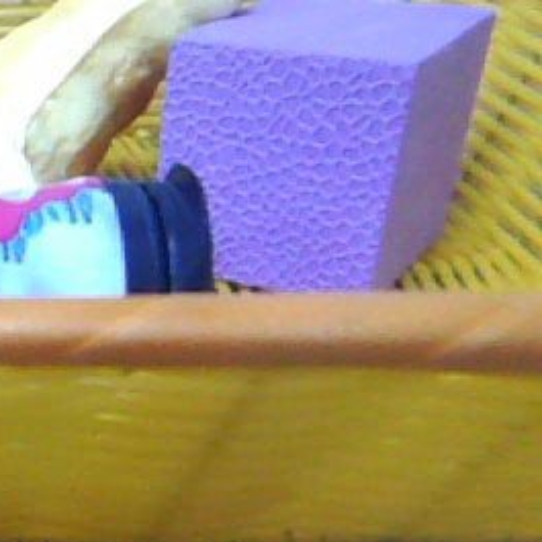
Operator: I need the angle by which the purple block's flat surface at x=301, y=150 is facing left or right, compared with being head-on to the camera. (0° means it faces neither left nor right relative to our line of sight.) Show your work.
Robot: Normal (right, down, forward): x=-0.37, y=0.32, z=-0.87
Result: left by 21 degrees
